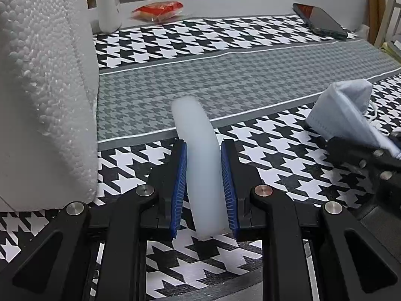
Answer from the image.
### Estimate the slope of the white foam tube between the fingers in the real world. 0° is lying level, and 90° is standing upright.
5°

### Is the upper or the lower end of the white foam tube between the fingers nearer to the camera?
The lower end

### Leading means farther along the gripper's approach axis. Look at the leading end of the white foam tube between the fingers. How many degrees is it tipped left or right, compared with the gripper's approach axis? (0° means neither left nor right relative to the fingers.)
Left by 9°

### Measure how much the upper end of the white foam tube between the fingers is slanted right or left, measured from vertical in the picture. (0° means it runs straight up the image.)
Left by 10°

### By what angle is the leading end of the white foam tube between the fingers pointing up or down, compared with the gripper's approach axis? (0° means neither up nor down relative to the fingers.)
Up by 27°

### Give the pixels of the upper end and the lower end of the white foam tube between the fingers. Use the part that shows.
(190, 95) and (215, 237)

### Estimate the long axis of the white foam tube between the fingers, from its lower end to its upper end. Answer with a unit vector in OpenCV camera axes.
x=-0.14, y=-0.84, z=0.52

